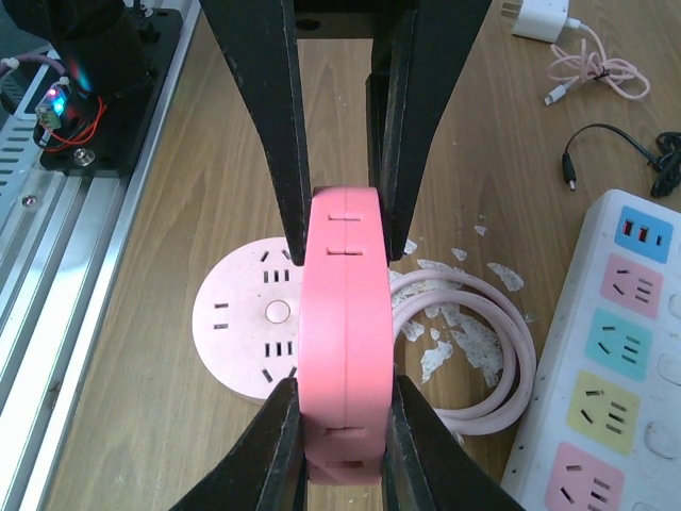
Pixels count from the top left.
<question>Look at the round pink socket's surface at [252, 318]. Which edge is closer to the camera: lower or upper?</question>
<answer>lower</answer>
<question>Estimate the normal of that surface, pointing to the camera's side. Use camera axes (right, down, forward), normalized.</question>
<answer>[0.02, -0.44, -0.90]</answer>
